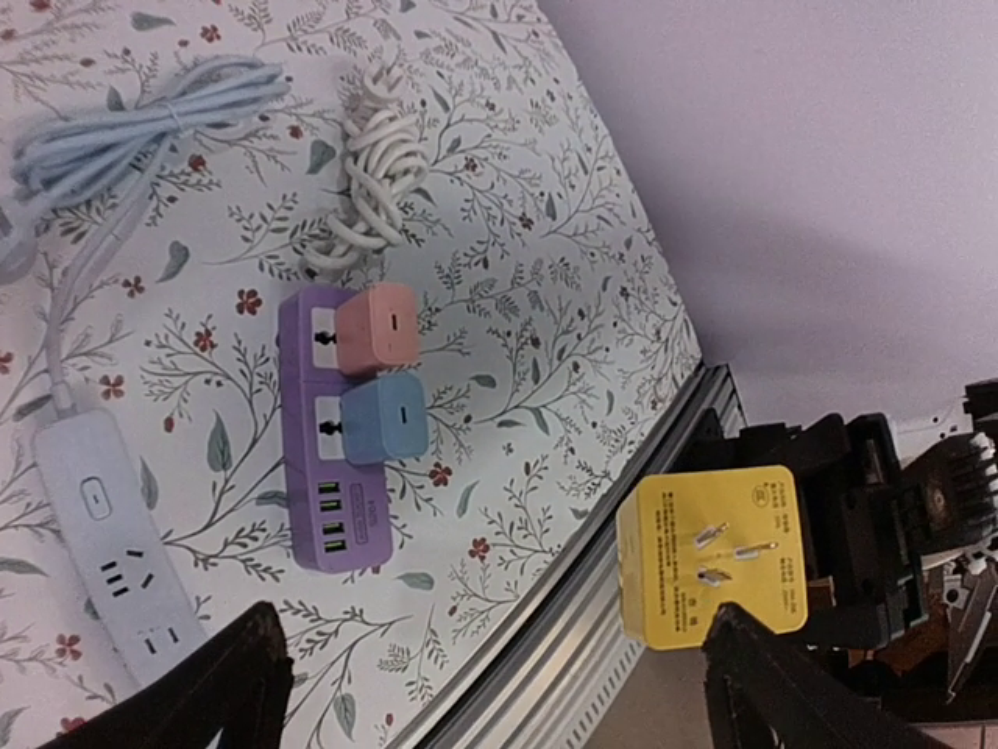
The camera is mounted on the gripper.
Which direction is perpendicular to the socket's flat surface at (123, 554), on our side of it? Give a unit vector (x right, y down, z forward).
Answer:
x=0.70, y=-0.18, z=-0.69
